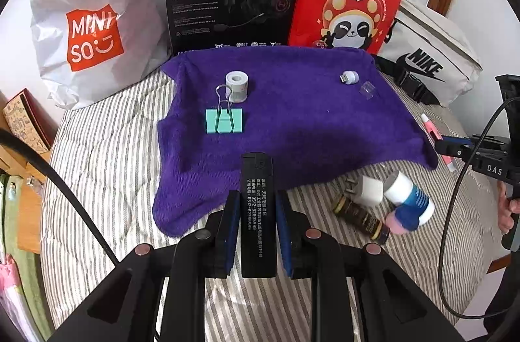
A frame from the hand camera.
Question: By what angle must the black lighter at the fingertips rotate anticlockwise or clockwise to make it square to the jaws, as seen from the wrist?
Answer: Turn it 1° anticlockwise

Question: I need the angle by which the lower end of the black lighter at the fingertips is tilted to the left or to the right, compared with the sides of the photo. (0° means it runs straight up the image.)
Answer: 0°

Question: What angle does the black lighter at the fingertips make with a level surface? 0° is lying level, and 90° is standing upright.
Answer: 7°

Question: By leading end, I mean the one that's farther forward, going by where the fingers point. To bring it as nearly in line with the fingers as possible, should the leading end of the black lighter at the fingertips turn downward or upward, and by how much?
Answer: Turn it 49° downward

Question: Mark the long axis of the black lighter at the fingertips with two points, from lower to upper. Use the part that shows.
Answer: (x=257, y=278) and (x=258, y=152)

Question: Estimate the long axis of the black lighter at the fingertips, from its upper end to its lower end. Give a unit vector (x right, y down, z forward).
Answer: x=0.00, y=0.95, z=-0.31

